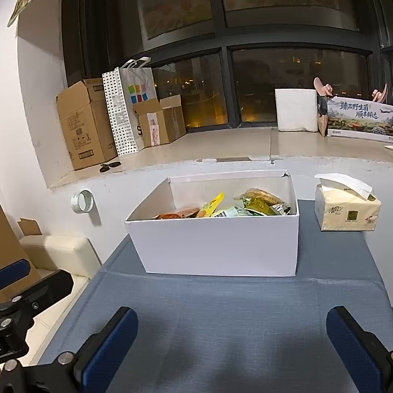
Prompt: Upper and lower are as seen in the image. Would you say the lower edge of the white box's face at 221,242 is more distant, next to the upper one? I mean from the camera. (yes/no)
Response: Yes.

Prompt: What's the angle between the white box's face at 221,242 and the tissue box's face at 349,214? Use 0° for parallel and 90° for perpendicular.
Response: 1°.

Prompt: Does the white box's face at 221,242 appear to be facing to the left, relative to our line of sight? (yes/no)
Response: Yes.

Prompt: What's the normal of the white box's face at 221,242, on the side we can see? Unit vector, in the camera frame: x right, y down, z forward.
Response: x=-0.27, y=0.44, z=-0.86

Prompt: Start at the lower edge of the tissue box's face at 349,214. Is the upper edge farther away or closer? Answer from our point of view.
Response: Closer.

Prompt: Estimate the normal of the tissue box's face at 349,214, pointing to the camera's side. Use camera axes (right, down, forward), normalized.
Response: x=-0.26, y=0.43, z=-0.87

